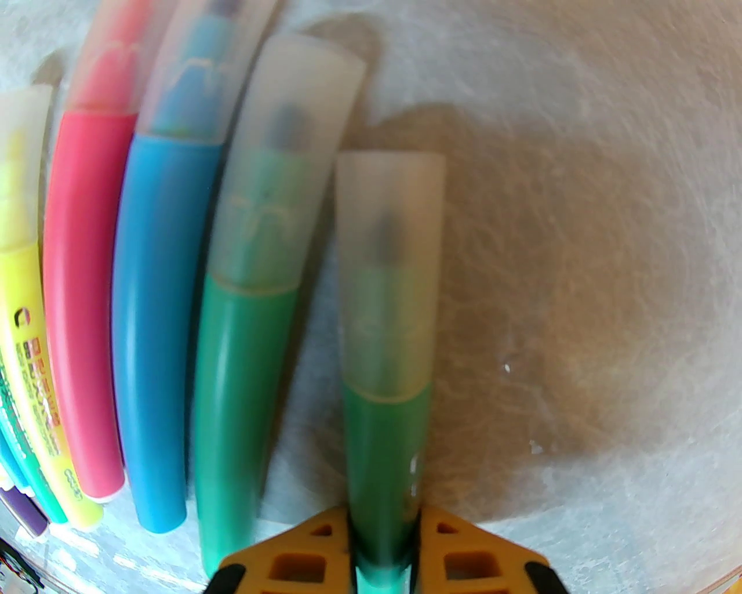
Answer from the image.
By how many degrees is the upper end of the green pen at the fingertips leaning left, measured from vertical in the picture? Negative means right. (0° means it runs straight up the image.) -1
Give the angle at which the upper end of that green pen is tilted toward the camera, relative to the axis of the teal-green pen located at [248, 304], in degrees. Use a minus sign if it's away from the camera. 5
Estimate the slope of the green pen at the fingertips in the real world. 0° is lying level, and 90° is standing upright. 3°
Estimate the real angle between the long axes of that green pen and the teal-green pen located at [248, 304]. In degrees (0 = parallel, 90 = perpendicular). 16°
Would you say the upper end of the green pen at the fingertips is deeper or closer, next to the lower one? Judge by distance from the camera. closer
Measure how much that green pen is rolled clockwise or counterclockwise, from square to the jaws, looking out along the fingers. clockwise by 1°
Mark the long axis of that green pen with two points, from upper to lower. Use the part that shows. [392, 152] and [381, 590]
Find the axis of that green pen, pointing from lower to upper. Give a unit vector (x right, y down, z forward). (0.00, -0.95, -0.31)
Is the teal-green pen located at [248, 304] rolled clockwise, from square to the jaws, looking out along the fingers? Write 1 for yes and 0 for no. 1
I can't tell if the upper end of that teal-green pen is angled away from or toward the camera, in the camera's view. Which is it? toward
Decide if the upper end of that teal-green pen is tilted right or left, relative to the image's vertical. right
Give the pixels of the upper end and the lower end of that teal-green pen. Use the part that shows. [321, 40] and [224, 577]
